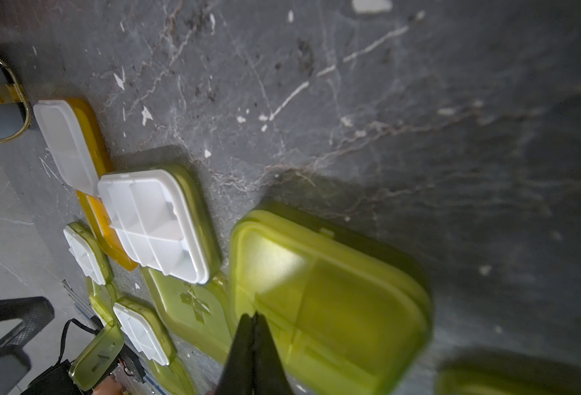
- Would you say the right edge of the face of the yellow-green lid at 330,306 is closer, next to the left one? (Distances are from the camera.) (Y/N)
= Y
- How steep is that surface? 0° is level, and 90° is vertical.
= 8°
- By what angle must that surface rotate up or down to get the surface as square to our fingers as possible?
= turn it down by 7°
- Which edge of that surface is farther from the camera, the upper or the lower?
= the lower edge
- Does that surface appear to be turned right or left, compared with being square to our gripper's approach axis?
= left
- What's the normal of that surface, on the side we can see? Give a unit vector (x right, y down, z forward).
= x=-0.38, y=0.28, z=-0.88
